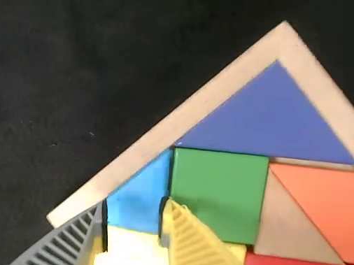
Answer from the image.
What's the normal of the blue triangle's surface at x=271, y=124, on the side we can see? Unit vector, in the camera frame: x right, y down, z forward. (0.02, 0.04, -1.00)
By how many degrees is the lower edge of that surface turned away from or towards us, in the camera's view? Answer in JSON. {"direction": "away", "degrees": 1}
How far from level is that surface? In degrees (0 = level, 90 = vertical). 2 degrees
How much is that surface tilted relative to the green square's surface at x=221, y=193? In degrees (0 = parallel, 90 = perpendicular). 1 degree
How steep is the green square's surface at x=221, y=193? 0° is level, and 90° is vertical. 3 degrees
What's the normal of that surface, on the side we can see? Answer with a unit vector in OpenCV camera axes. (0.02, 0.03, -1.00)
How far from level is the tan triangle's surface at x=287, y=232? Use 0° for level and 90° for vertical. 3 degrees
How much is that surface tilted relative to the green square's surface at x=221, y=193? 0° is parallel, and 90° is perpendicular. 1 degree
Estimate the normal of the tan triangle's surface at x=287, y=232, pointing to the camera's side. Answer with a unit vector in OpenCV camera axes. (0.02, 0.01, -1.00)
